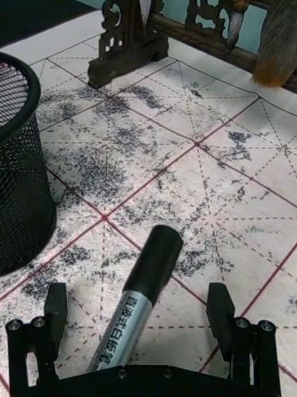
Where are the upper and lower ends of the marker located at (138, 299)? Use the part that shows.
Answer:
(172, 228) and (101, 378)
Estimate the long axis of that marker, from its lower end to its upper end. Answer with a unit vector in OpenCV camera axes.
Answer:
(0.39, -0.68, 0.62)
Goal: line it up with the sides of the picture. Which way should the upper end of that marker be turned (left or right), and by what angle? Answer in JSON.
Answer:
{"turn": "left", "degrees": 26}
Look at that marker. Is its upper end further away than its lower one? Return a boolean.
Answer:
True
